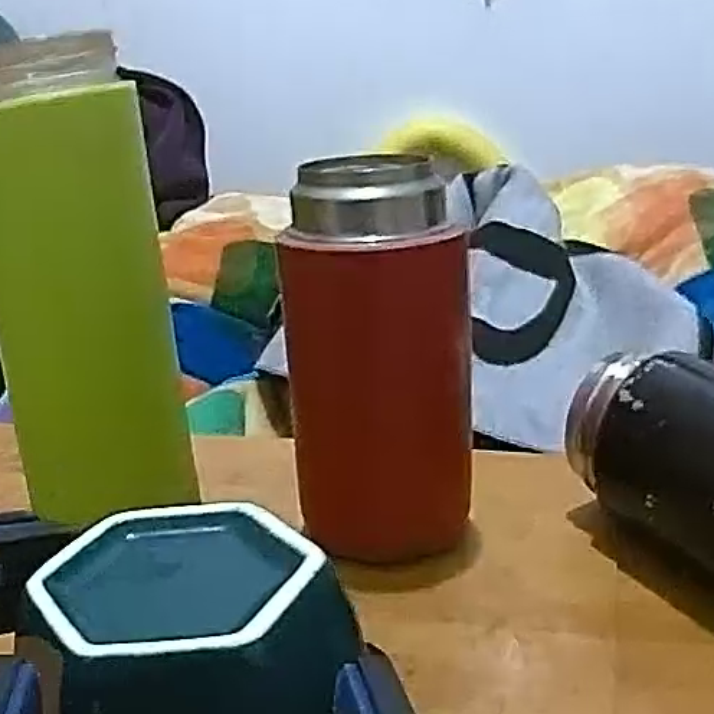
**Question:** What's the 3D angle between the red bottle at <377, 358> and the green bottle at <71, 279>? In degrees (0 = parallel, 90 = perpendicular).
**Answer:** 2 degrees

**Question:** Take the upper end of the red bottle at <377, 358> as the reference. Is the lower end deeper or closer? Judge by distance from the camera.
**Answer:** deeper

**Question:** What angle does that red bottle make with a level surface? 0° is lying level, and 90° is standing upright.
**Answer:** 89 degrees

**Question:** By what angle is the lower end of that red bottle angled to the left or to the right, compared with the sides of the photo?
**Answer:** to the right by 3 degrees

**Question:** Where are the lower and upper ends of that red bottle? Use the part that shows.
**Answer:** <385, 562> and <363, 155>

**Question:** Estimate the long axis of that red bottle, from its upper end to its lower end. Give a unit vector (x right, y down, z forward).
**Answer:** [0.06, 0.95, 0.30]

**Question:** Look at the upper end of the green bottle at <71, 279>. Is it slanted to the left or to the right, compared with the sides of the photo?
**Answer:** to the left

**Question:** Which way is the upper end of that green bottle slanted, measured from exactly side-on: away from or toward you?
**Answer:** toward me

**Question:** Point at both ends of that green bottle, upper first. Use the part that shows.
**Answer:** <34, 40> and <113, 520>

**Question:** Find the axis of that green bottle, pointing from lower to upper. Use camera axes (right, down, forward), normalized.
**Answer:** [-0.05, -0.94, -0.33]

